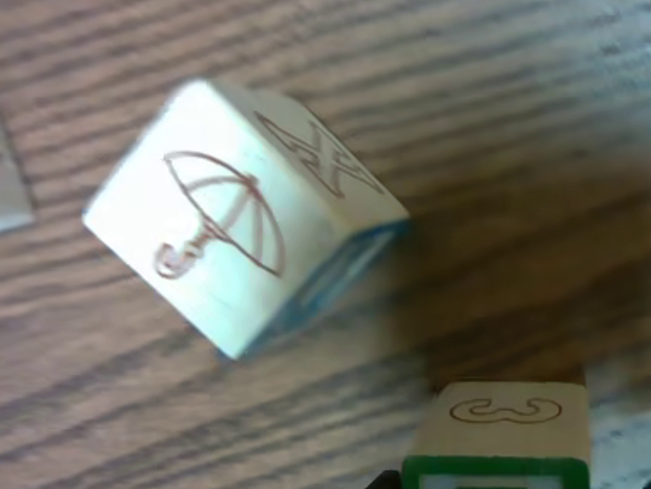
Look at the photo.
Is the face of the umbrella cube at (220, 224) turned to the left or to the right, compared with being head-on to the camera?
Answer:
To the left
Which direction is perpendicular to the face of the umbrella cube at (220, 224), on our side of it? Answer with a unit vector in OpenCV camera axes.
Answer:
(-0.41, 0.13, -0.90)
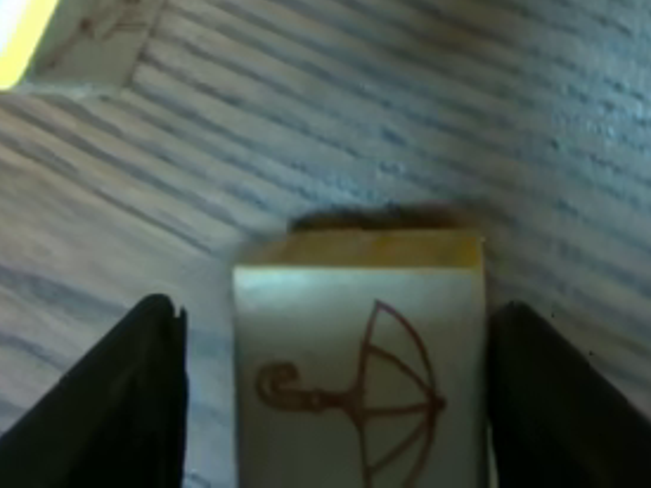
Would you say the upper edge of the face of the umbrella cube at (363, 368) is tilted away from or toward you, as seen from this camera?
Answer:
Toward me
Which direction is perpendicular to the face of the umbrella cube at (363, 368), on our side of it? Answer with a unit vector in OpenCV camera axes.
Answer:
(-0.12, 0.14, -0.98)
